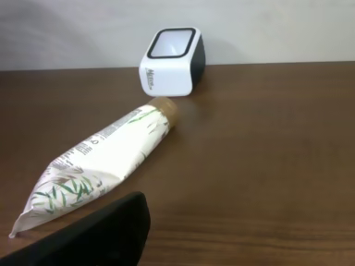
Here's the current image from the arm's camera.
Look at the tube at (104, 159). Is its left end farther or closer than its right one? closer
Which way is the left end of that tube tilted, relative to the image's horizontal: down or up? down
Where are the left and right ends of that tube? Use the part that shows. (7, 235) and (174, 104)
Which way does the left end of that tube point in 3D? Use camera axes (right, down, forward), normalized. (-0.59, 0.57, -0.57)
